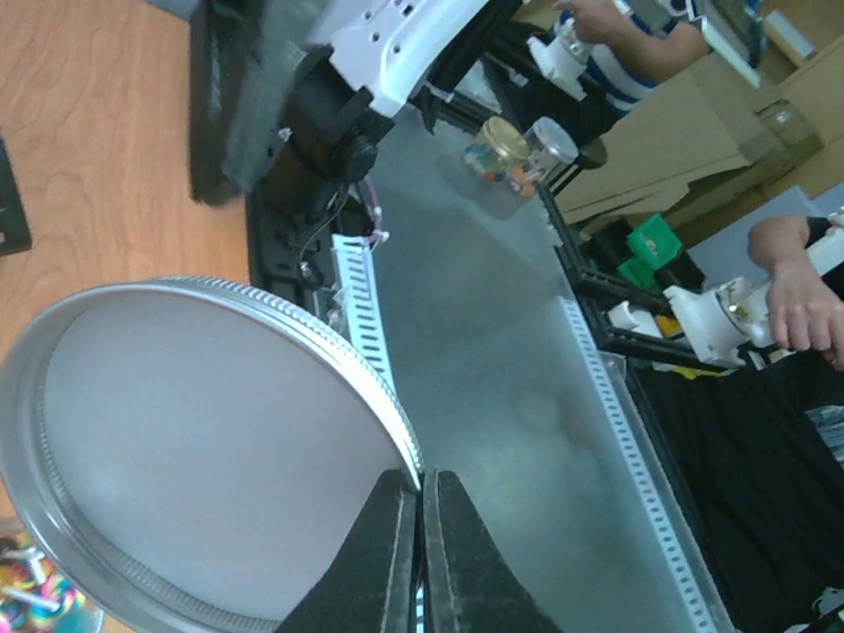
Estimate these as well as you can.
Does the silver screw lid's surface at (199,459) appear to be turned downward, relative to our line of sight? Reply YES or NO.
YES
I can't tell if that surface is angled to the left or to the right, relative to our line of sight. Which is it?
left
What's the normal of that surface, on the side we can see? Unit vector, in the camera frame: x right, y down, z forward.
(-0.13, 0.38, -0.92)
